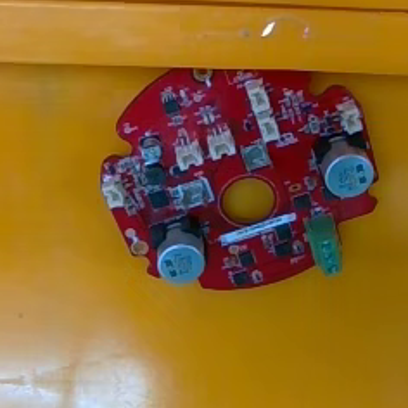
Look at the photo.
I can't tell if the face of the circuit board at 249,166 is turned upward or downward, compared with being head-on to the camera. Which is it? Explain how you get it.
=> Normal (right, down, forward): (0.06, 0.51, -0.86)
Result: Downward.
